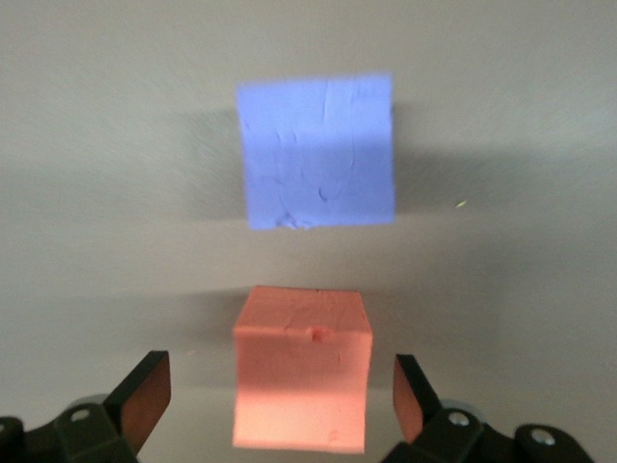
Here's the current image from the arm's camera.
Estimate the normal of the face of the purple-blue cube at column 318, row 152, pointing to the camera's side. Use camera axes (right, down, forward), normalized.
x=0.00, y=0.20, z=-0.98

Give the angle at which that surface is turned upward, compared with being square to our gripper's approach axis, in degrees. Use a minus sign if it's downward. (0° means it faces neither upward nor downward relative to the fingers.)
-6

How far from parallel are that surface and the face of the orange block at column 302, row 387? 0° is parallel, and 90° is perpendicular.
2°

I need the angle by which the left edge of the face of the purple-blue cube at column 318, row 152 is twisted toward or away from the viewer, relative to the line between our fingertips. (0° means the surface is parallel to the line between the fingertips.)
0°

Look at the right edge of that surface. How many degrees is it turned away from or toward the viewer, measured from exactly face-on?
Away from the viewer by 1°

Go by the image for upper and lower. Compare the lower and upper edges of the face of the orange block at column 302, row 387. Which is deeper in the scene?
The lower edge

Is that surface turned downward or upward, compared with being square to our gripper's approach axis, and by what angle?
Downward by 5°

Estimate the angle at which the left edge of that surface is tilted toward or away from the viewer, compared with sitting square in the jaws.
0°

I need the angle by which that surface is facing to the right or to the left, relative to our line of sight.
To the left by 1°

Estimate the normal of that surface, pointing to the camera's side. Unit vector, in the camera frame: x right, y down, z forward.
x=0.01, y=0.17, z=-0.99

